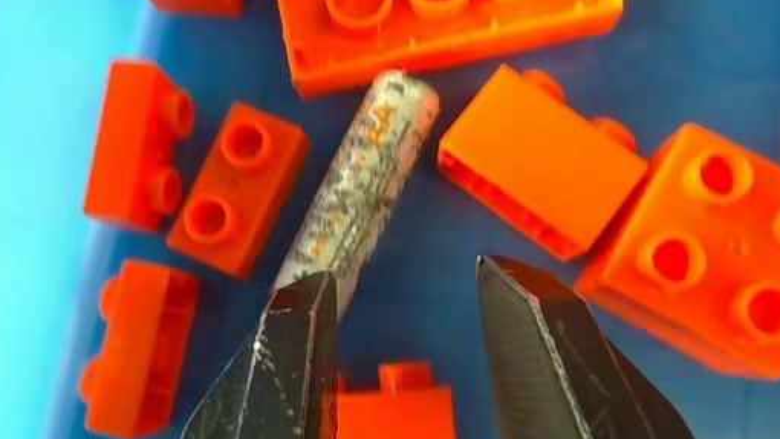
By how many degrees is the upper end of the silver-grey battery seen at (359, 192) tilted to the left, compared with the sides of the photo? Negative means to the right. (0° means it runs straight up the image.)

-27

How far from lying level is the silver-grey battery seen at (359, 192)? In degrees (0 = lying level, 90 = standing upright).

7 degrees

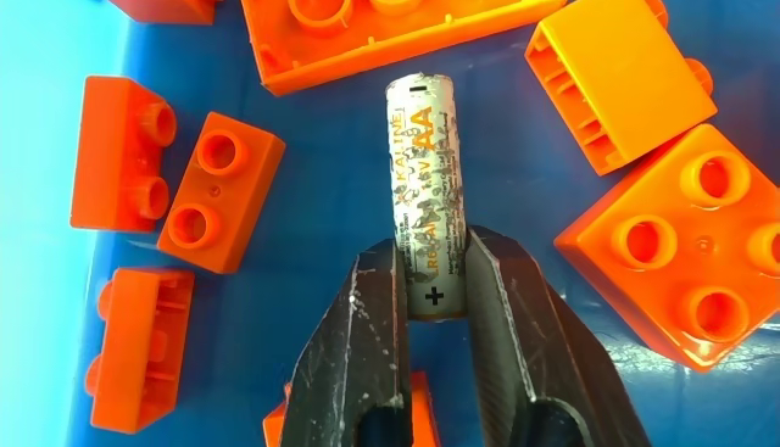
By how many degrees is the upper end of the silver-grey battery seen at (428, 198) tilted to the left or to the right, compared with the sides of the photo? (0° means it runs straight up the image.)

4 degrees to the left

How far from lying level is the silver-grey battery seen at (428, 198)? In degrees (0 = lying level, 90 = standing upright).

5 degrees

